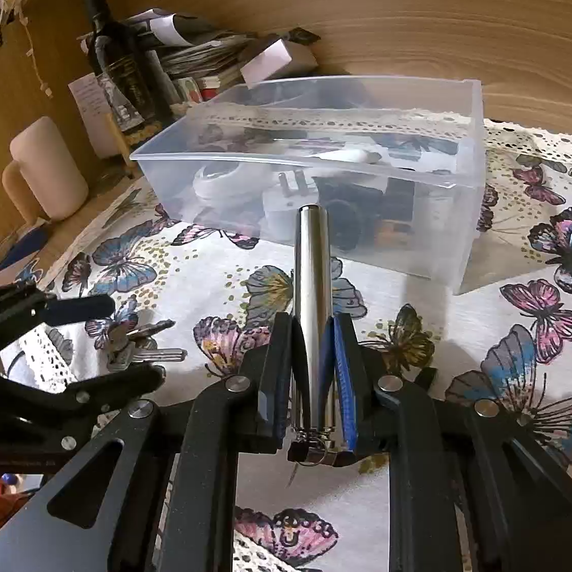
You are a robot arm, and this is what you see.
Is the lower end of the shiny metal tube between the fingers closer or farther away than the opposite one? closer
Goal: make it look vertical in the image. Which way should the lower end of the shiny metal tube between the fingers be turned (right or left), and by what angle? turn it 3 deg left
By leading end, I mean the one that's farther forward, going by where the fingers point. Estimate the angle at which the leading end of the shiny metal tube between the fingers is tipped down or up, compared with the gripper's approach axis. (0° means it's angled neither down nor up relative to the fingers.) 39 deg up
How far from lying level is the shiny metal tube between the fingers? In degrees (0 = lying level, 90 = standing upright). 9 deg
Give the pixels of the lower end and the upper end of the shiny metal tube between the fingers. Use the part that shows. (321,439) and (309,205)
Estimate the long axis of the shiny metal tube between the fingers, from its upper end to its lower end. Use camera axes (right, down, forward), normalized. (0.00, 0.87, -0.49)
